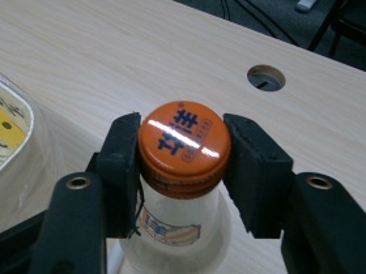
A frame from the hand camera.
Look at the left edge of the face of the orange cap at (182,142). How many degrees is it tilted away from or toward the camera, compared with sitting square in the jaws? 1 deg toward the camera
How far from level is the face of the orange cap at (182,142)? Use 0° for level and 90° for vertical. 4 deg
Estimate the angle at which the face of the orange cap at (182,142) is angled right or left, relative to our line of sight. 6 deg right
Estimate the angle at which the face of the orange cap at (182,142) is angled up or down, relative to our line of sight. 35 deg up
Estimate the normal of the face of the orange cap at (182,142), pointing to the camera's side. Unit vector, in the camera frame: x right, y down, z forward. (0.09, -0.58, -0.81)
